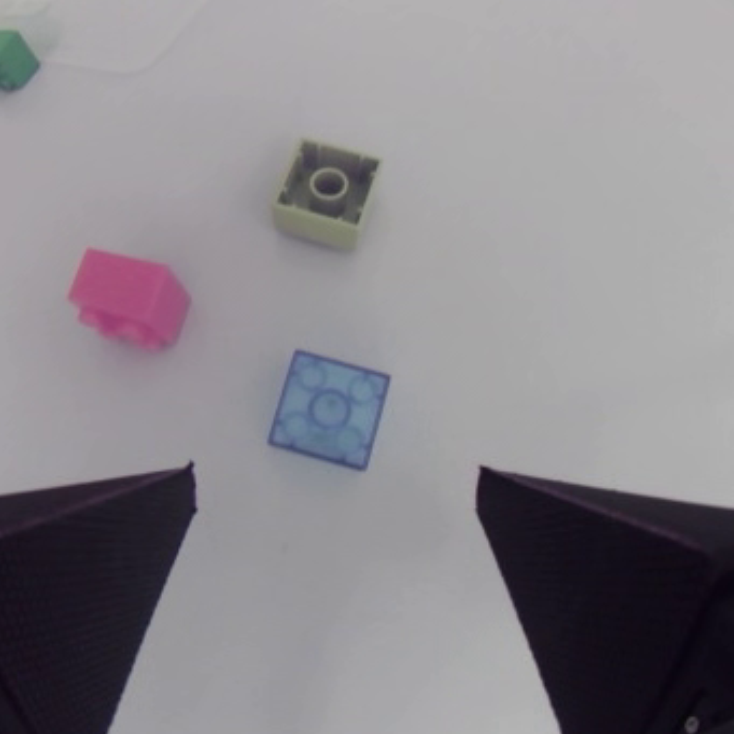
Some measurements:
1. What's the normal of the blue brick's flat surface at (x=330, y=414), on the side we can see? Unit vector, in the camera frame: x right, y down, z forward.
[0.06, -0.17, -0.98]
